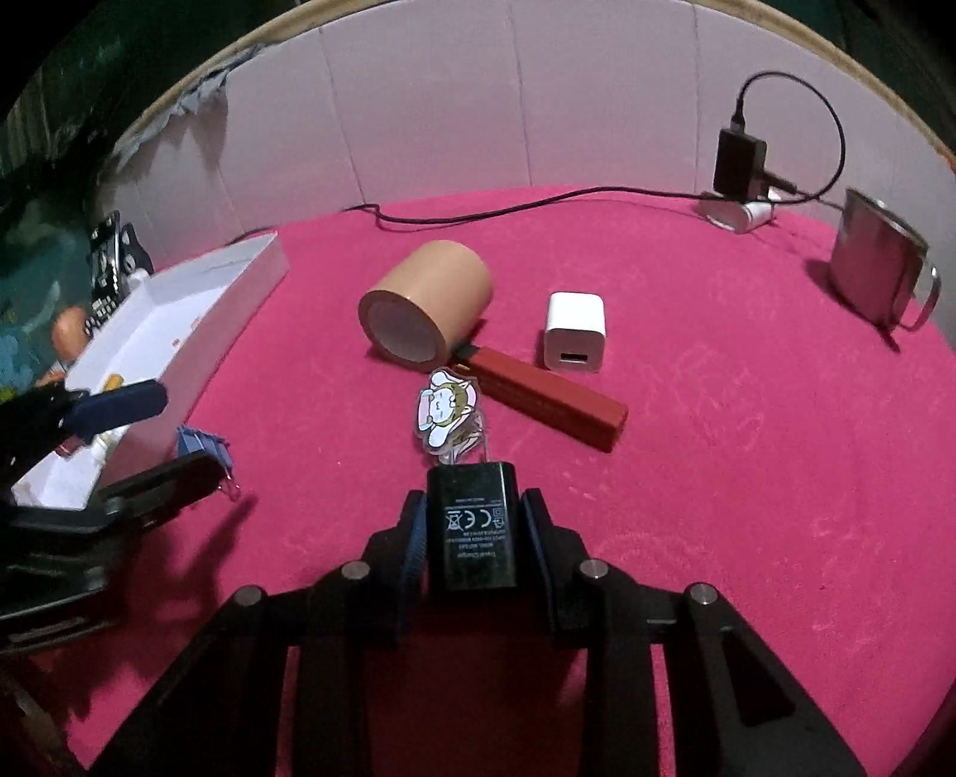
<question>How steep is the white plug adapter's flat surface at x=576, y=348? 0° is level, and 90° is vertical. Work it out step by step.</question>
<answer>Normal (right, down, forward): (-0.21, 0.72, -0.66)
Up: (-0.14, -0.66, -0.73)
Result: 88°</answer>
